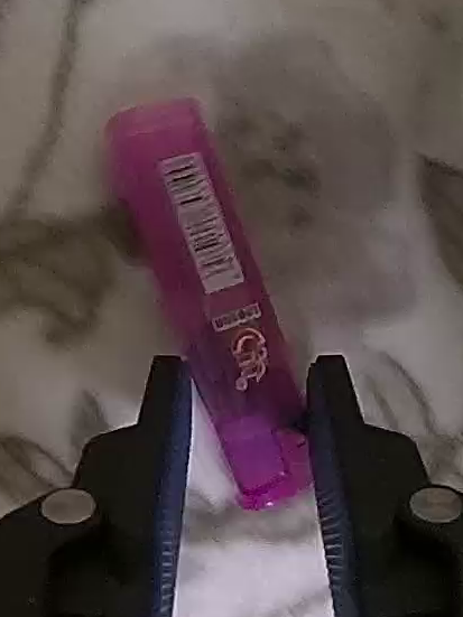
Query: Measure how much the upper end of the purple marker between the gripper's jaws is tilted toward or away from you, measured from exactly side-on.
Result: Toward by 3°.
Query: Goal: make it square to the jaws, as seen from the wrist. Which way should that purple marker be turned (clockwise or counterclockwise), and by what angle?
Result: Turn it CW by 20°.
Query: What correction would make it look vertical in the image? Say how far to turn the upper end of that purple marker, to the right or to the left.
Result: Turn it right by 19°.
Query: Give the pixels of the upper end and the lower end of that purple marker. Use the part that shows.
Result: (152, 101) and (288, 502)
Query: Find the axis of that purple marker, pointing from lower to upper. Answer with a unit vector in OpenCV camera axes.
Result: [-0.32, -0.95, -0.06]
